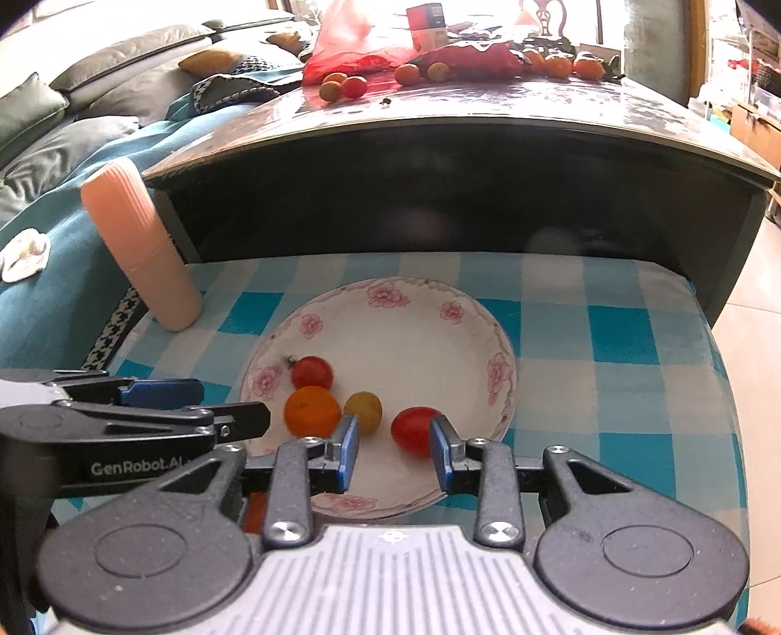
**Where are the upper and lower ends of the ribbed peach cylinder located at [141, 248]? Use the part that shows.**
[100, 168] and [190, 325]

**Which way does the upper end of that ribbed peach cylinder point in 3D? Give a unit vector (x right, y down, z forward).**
(-0.13, -0.69, -0.71)

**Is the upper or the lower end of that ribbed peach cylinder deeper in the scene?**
The lower end

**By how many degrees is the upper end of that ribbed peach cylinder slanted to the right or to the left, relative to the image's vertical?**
To the left by 30 degrees

